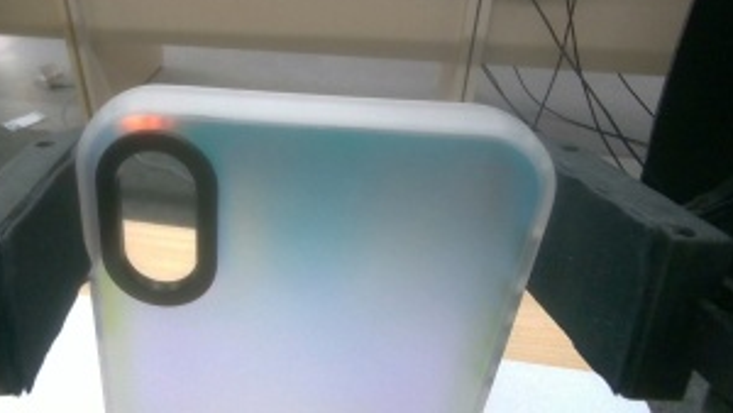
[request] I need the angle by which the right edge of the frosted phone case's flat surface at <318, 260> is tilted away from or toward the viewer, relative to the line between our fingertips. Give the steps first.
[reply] Normal (right, down, forward): x=0.15, y=0.50, z=-0.85
Line between the fingertips: x=0.98, y=-0.01, z=0.22
Result: Toward the viewer by 3°
